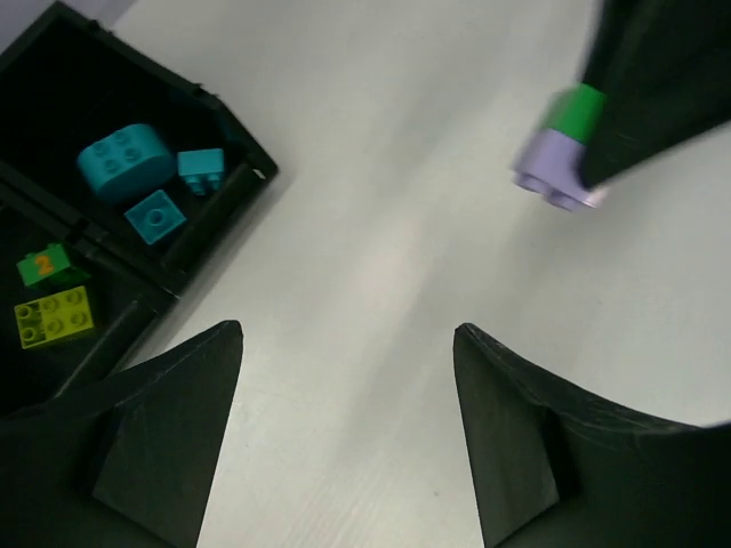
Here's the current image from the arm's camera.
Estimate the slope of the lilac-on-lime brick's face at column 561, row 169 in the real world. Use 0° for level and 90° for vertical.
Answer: 30°
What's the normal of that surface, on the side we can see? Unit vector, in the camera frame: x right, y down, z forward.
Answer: x=-0.18, y=0.22, z=-0.96
